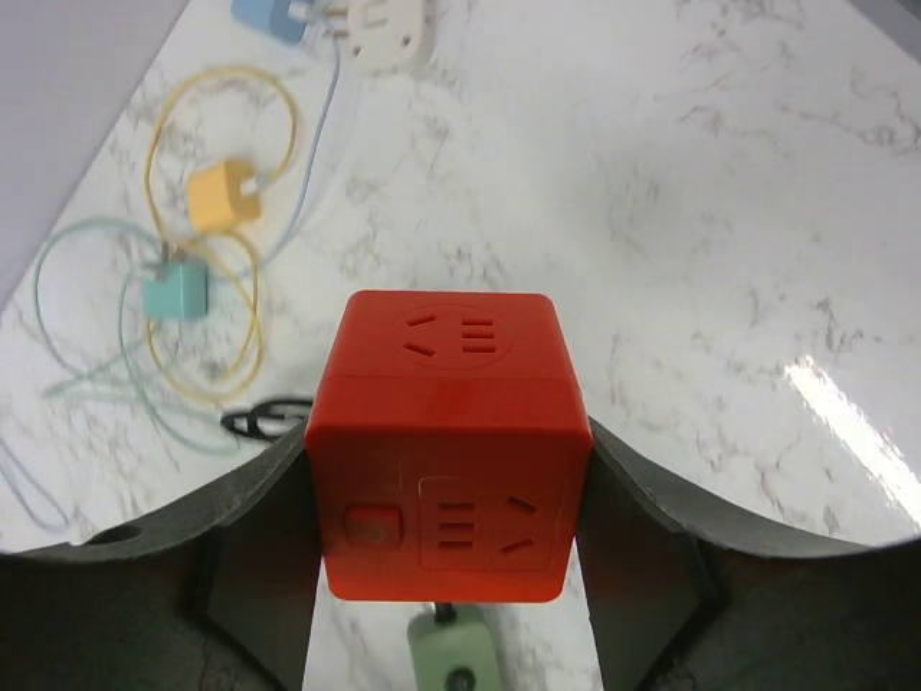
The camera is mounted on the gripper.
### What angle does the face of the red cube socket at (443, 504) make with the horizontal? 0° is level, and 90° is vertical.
37°.

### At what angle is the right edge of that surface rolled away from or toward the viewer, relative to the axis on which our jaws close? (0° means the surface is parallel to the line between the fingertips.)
0°.

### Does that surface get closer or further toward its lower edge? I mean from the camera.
Further.

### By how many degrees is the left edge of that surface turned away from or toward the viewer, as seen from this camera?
1° away from the viewer.

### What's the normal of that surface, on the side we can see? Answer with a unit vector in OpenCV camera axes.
x=0.01, y=0.49, z=-0.87

